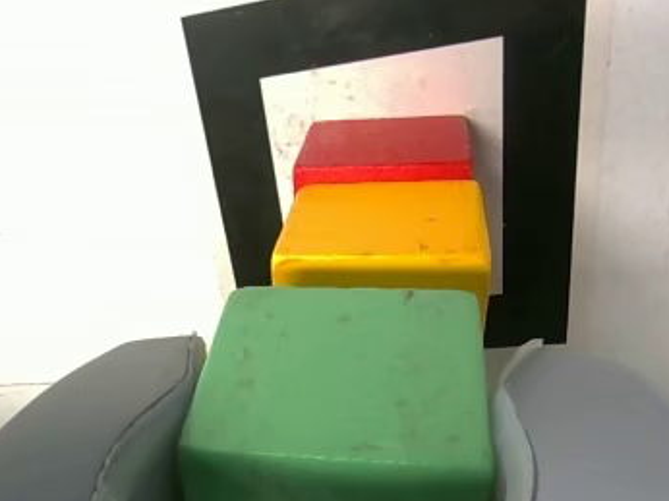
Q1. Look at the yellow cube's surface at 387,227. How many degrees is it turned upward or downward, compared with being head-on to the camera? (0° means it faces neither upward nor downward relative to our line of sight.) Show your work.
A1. Normal (right, down, forward): (-0.04, -0.90, -0.44)
Result: 65° up

